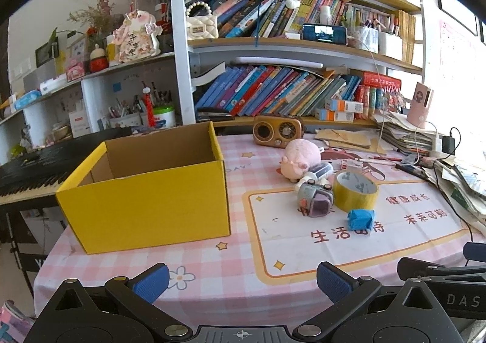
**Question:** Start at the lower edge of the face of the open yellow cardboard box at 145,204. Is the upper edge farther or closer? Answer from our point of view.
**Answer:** Closer.

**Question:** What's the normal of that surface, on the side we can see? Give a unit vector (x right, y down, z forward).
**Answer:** x=0.19, y=0.43, z=-0.88

